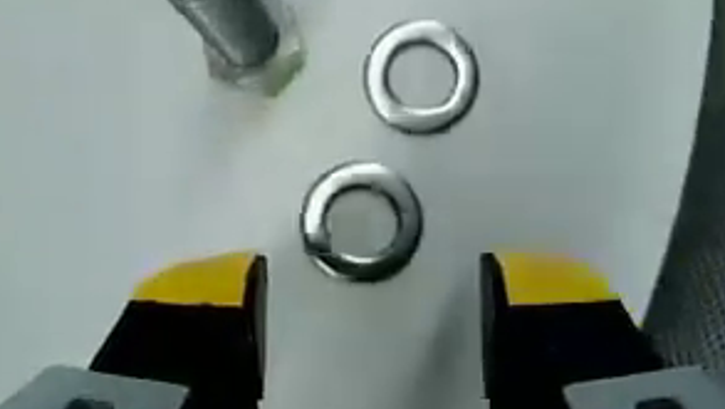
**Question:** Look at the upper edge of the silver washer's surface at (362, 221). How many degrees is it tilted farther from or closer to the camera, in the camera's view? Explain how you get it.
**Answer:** Normal (right, down, forward): x=0.00, y=0.02, z=-1.00
Result: Closer by 3°.

